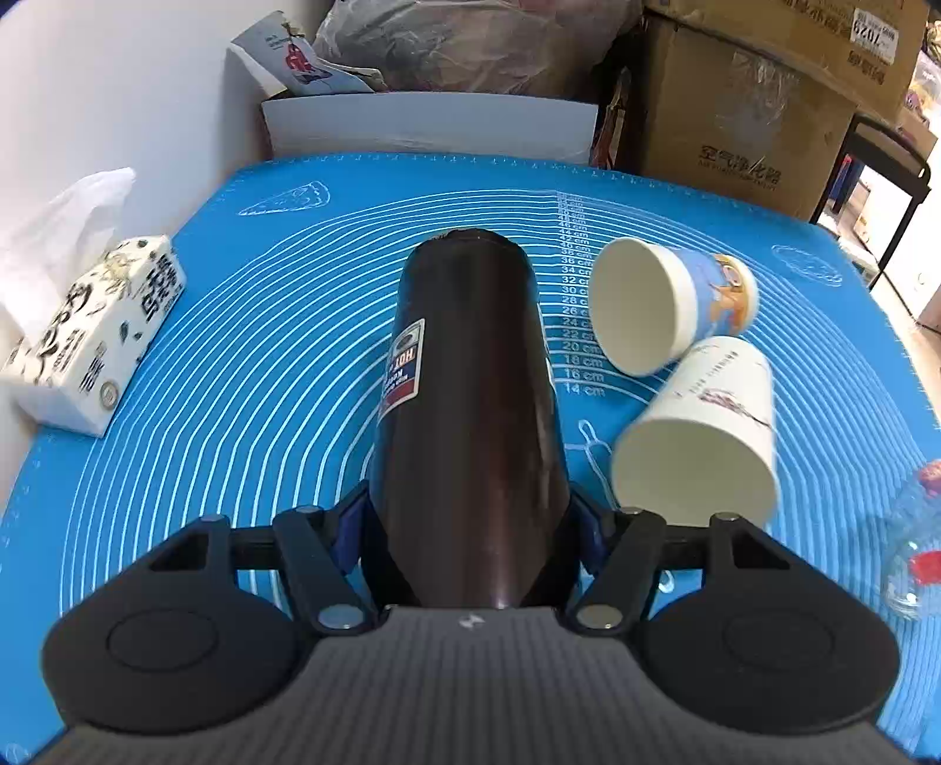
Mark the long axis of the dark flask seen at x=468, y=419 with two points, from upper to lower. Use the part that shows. x=467, y=228 and x=469, y=609
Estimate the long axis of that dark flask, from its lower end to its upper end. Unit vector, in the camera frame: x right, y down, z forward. x=-0.01, y=-0.77, z=0.64
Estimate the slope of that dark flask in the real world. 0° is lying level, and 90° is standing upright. 2 deg.
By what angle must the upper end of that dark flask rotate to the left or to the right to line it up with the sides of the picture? 0 deg.
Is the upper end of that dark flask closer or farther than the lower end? Farther.
